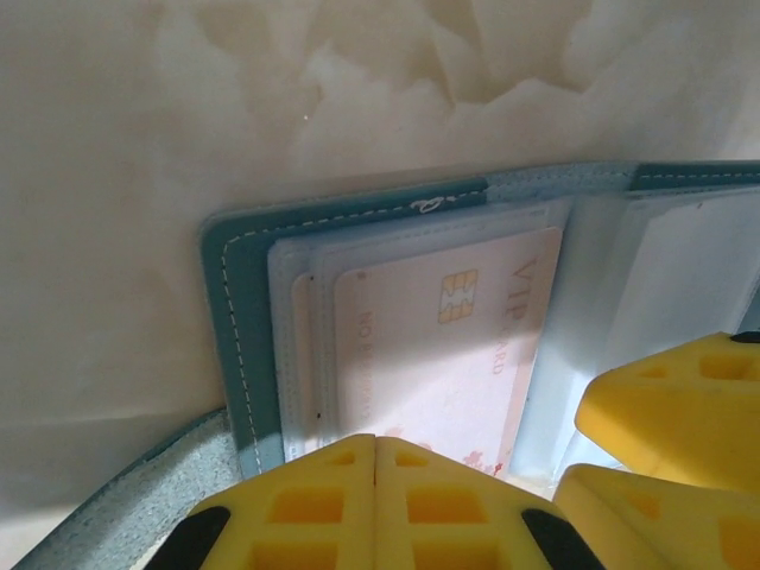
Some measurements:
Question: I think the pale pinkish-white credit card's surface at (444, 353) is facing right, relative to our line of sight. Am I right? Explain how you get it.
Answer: Normal (right, down, forward): [0.47, 0.41, -0.78]
Result: yes

